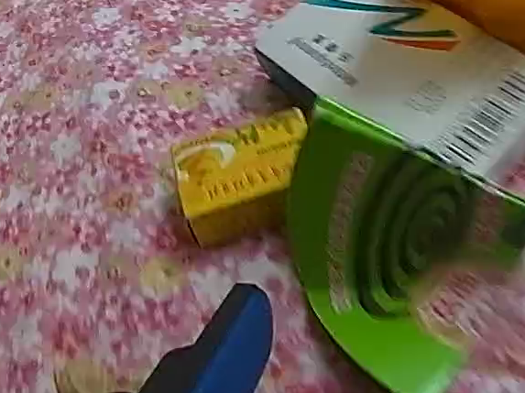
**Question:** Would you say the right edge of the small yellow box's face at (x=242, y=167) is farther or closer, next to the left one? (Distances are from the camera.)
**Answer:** Closer

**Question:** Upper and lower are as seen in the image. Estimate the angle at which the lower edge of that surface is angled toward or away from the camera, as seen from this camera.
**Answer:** Toward by 36 degrees

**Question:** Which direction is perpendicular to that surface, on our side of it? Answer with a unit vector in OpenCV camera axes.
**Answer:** x=-0.15, y=-0.53, z=-0.83

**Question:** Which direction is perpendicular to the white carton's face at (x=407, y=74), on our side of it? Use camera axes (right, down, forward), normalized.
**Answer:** x=-0.35, y=-0.39, z=-0.85

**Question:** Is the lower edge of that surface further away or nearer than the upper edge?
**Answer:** Nearer

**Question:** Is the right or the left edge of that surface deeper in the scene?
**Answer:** Left

